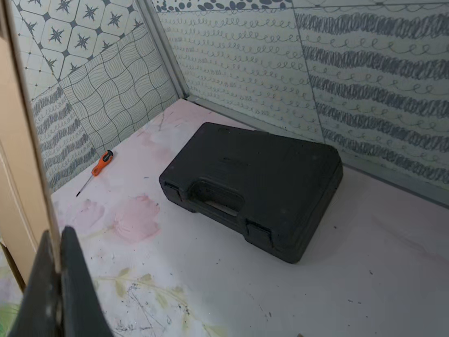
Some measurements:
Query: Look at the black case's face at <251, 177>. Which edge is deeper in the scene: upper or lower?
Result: upper
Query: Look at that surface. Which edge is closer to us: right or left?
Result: right
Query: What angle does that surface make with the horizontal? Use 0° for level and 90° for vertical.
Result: 0°
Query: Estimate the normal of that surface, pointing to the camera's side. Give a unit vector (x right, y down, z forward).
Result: [-0.22, -0.68, -0.70]
